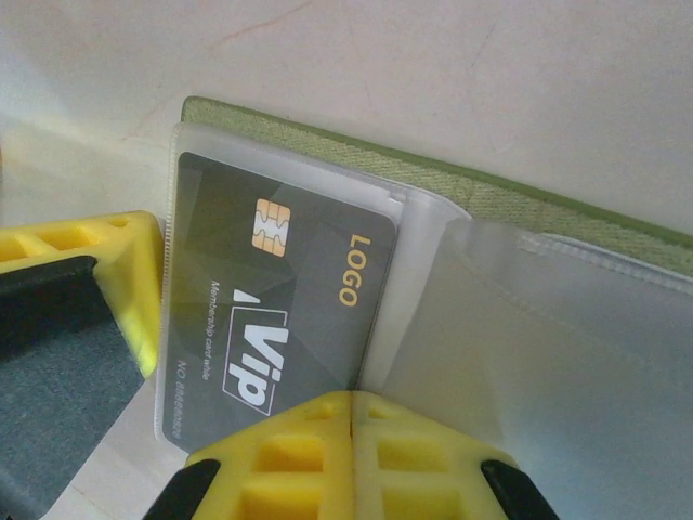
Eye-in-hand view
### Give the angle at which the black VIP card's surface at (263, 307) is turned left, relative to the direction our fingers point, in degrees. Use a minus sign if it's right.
26

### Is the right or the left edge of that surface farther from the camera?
The left edge.

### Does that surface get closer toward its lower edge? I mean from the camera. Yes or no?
No.

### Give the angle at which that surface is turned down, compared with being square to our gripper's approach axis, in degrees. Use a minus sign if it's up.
-11

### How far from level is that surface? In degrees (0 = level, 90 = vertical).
4°.

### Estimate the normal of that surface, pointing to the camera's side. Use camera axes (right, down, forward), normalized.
[-0.44, 0.24, -0.86]

